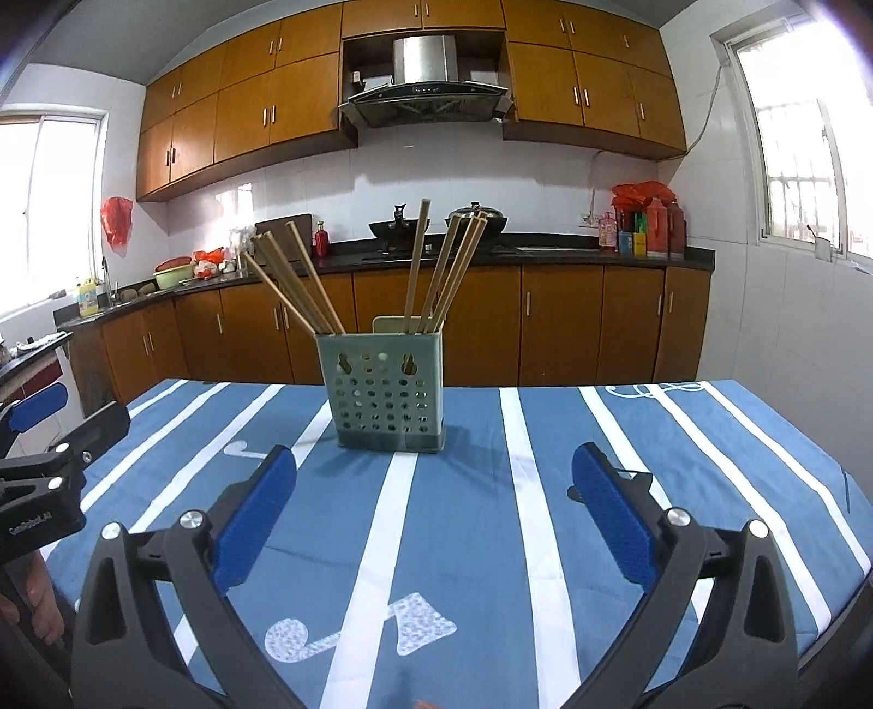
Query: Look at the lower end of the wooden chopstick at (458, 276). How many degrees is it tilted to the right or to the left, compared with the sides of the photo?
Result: 25° left
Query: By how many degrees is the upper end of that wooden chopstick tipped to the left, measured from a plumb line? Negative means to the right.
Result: -24
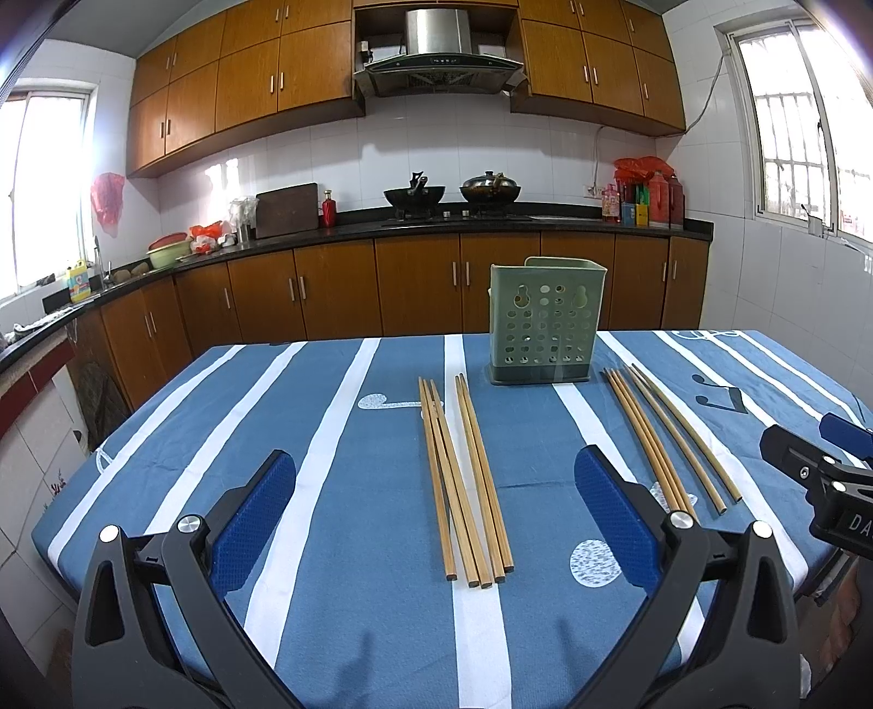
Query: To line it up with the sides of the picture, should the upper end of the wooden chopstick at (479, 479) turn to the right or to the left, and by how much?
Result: turn it 12° right
